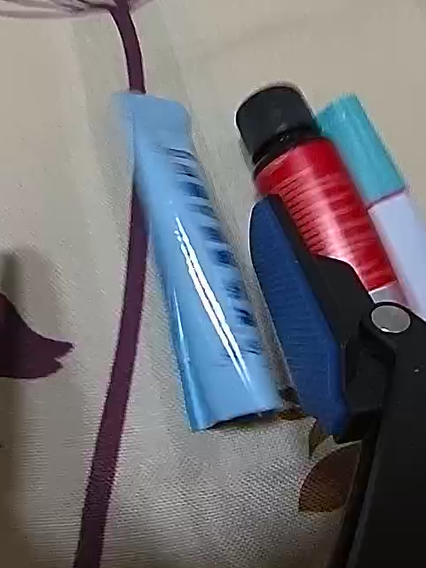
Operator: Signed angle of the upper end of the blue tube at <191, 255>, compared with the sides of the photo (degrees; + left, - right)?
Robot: 16
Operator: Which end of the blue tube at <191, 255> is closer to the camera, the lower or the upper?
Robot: lower
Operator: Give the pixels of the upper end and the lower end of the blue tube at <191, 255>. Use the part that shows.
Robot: <143, 87> and <237, 421>
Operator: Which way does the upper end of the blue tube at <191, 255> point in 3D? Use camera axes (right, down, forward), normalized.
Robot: [-0.27, -0.91, 0.32]
